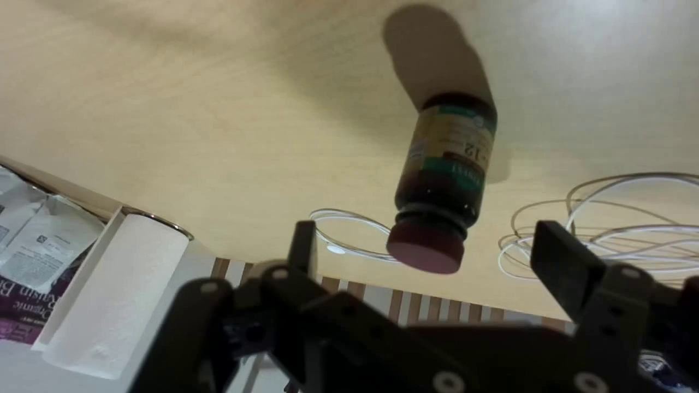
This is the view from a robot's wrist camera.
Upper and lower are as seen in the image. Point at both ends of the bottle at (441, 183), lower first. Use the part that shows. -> (419, 269) and (464, 93)
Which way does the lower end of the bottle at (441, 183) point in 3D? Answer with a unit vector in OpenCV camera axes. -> (-0.30, 0.91, -0.29)
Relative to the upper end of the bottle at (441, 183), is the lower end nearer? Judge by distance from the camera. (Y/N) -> Y
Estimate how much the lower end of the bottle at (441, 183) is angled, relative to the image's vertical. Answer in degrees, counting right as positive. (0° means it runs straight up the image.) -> -14
